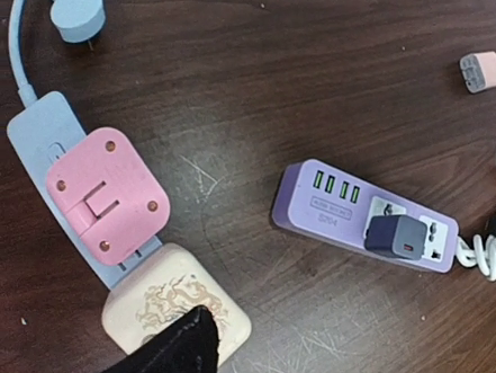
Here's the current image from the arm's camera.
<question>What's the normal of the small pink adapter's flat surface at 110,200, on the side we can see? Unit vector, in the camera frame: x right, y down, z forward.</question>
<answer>(0.23, 0.00, -0.97)</answer>
